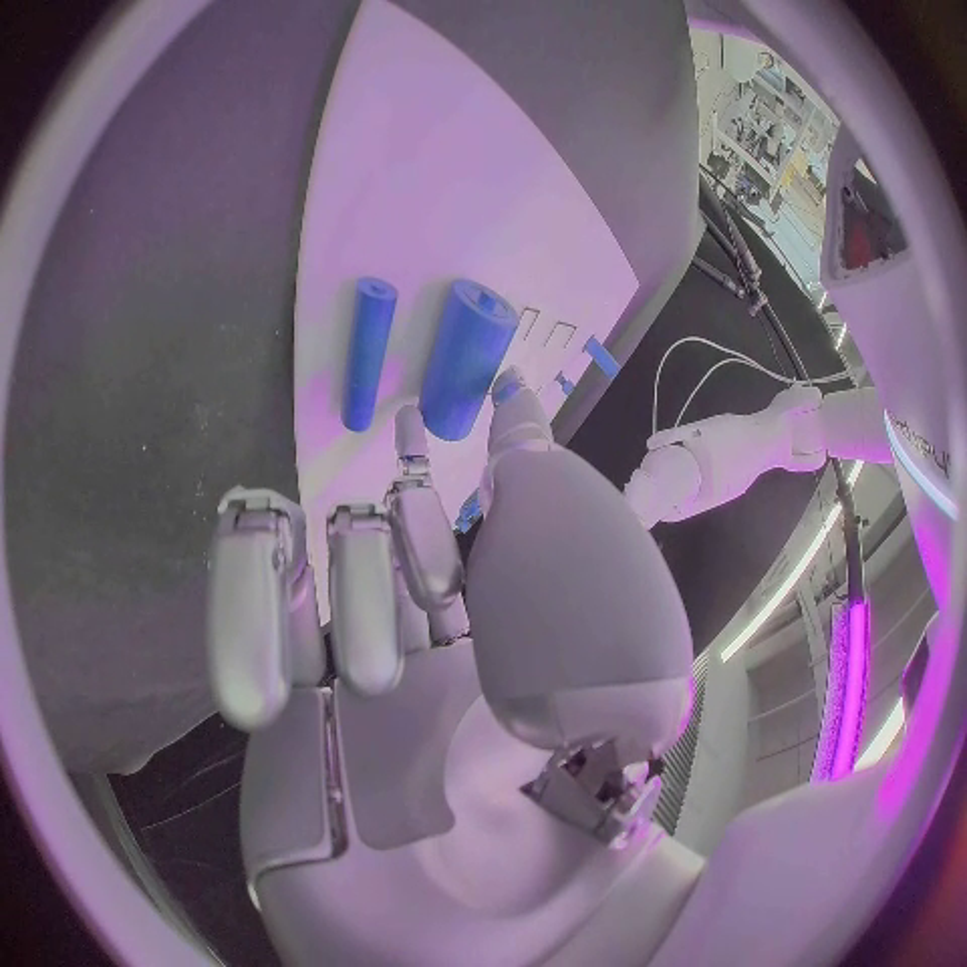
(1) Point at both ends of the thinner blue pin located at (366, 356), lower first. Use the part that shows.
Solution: (357, 432) and (379, 279)
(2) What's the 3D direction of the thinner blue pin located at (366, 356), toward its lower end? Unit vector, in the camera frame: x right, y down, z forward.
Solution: x=-0.41, y=0.62, z=0.67
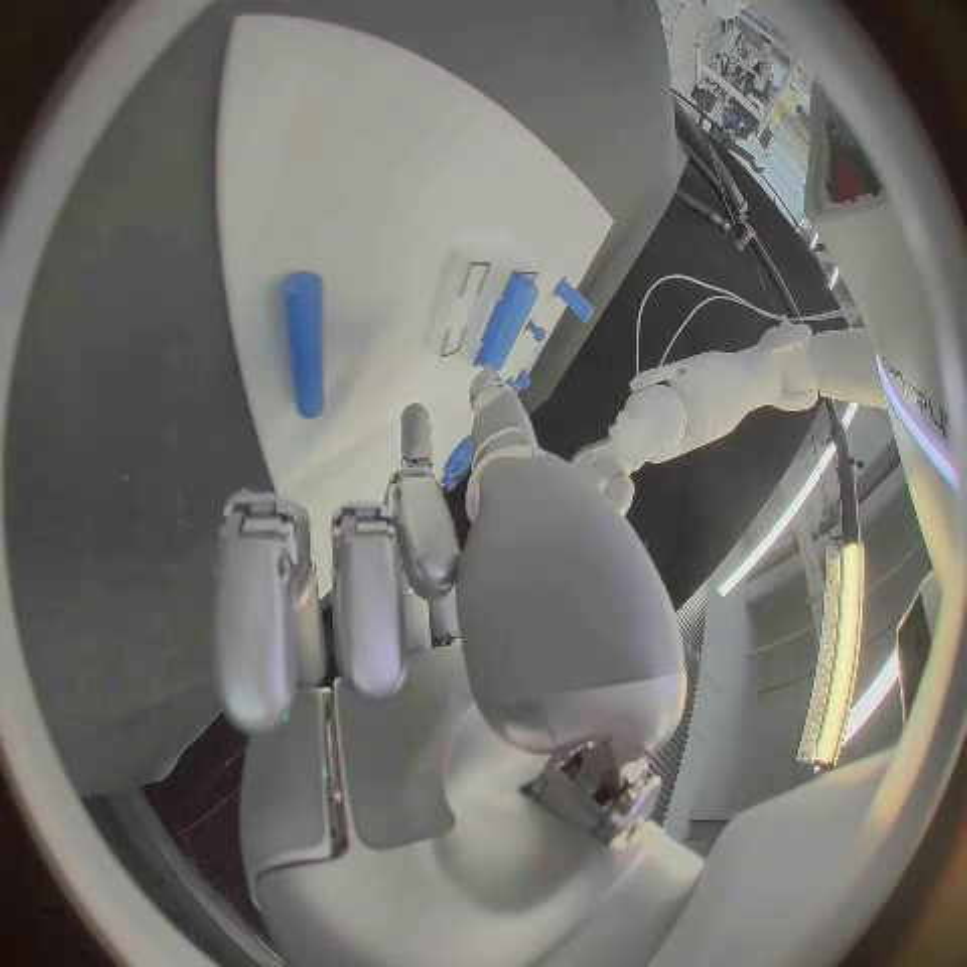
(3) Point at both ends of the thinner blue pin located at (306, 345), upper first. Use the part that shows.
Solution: (304, 272) and (311, 417)
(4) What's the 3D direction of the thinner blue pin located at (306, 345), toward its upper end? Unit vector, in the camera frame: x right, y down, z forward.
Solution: x=0.37, y=-0.55, z=-0.75
